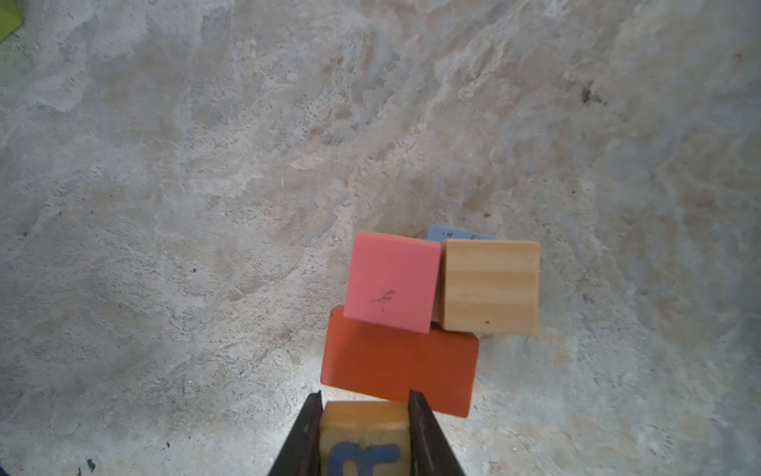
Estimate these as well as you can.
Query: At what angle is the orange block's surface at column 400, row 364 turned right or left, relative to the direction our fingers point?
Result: 8 degrees left
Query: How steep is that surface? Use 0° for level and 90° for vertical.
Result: 1 degree
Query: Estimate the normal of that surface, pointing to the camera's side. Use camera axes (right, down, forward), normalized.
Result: x=-0.06, y=-0.07, z=-1.00
